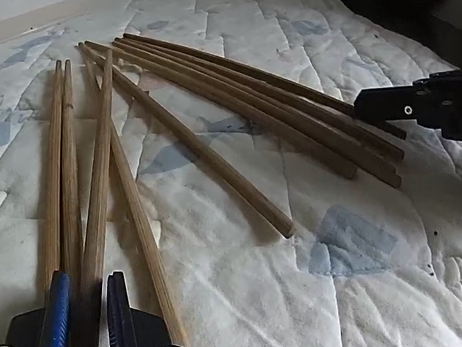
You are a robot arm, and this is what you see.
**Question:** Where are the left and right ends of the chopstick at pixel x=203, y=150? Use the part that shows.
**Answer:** x=110, y=72 and x=291, y=234

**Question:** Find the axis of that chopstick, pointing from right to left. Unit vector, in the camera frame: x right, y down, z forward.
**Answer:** [-0.64, -0.57, 0.51]

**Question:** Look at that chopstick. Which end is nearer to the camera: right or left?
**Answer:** Right

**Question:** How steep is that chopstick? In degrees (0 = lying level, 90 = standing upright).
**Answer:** 0 deg

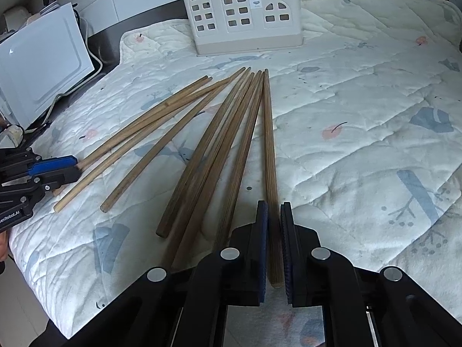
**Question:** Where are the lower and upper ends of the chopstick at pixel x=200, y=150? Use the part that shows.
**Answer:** x=158, y=235 and x=248, y=67

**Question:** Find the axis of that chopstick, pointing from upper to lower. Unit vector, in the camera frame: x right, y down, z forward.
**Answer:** [-0.29, 0.75, -0.59]

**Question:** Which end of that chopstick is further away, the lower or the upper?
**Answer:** Upper

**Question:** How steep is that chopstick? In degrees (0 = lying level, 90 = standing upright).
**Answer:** 1 deg

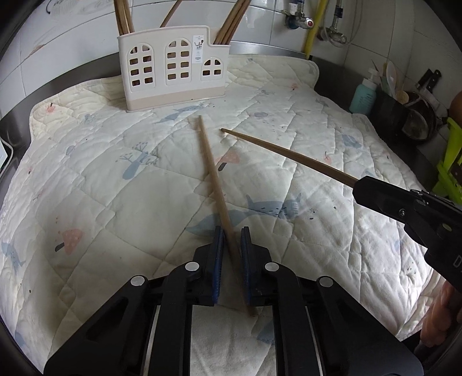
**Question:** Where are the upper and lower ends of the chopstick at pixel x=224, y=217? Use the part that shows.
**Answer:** x=200, y=115 and x=251, y=316

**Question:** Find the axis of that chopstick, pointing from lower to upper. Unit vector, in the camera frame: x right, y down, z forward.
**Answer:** [-0.23, -0.75, 0.62]

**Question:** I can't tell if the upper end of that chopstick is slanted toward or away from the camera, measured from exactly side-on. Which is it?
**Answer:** Away

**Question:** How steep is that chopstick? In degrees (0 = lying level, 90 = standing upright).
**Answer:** 1 deg

